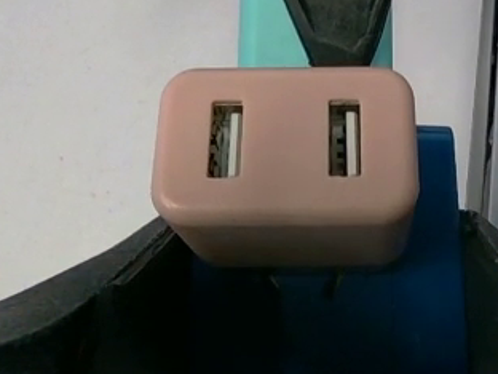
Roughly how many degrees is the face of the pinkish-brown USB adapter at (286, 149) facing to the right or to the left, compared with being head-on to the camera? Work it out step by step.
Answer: Normal (right, down, forward): x=-0.14, y=-0.22, z=-0.96
Result: to the left by 5 deg
